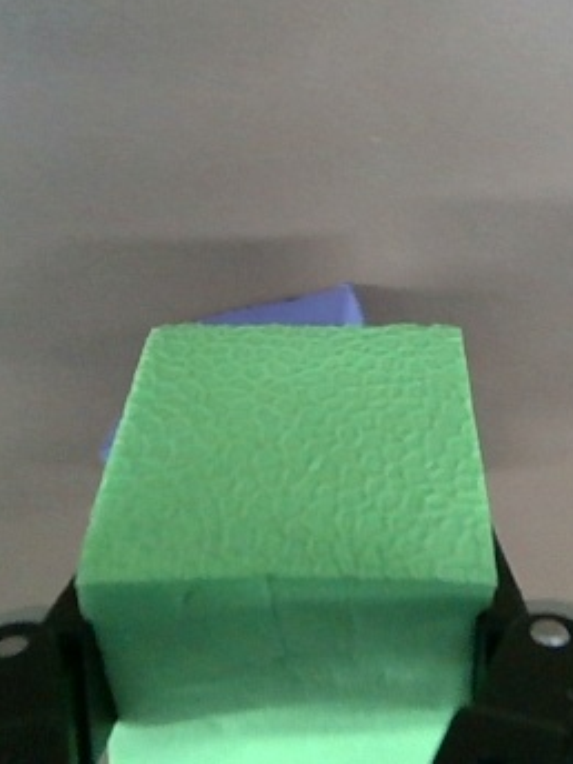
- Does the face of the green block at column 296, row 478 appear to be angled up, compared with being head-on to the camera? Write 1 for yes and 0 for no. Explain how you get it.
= Normal (right, down, forward): (-0.02, -0.77, -0.63)
Result: 1
